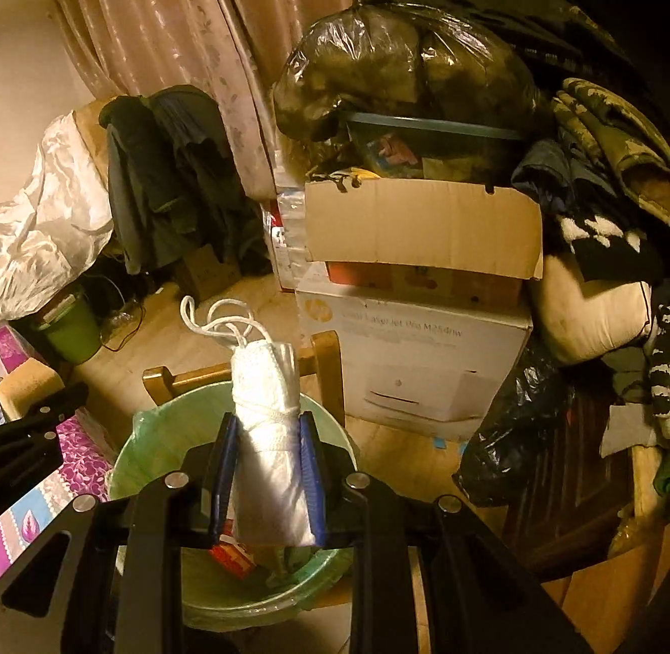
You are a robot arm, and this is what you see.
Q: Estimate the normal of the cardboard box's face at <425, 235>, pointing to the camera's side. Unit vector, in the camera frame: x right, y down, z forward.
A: (-0.30, 0.20, -0.93)
